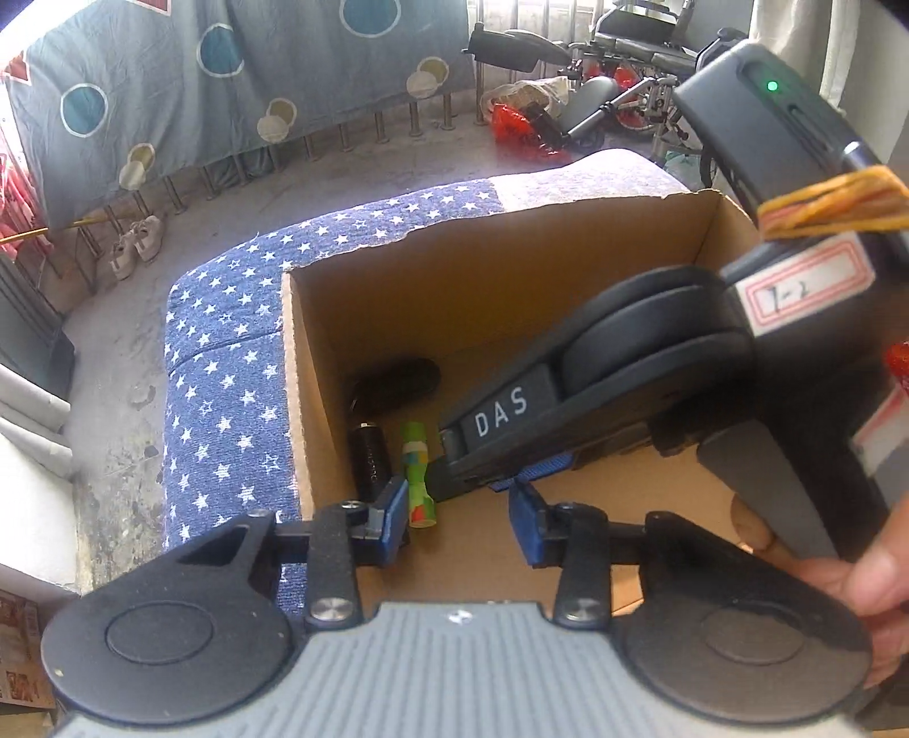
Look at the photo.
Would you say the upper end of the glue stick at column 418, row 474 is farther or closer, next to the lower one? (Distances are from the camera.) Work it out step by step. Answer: Ends: upper column 411, row 421; lower column 425, row 528
Axis, lower to upper (right, down, forward): [-0.16, -0.71, 0.69]
Result: Farther
